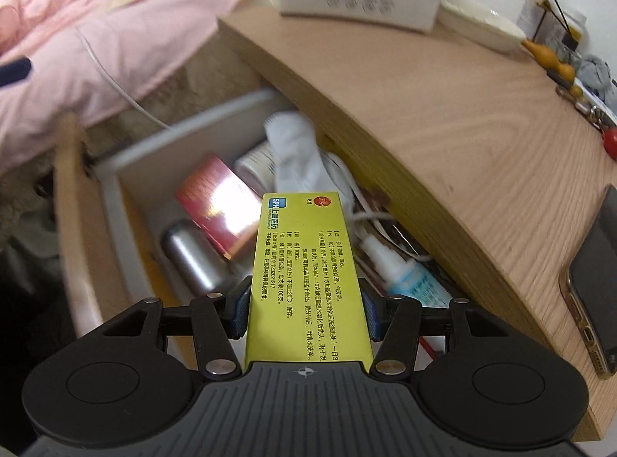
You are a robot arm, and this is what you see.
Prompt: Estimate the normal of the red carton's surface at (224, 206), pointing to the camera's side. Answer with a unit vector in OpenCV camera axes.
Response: [0.08, -0.40, -0.91]

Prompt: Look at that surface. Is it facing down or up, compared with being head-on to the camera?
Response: up

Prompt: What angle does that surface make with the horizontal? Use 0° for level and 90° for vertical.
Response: 4 degrees

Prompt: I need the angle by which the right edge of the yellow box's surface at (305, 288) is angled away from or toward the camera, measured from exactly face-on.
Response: toward by 4 degrees

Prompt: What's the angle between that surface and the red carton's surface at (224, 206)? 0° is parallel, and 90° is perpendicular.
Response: 27 degrees

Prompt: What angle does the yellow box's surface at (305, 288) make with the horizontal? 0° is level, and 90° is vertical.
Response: 24 degrees

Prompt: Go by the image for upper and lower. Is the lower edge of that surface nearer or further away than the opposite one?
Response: nearer

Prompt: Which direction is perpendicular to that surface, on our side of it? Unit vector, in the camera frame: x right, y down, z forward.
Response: [-0.06, -0.76, -0.64]

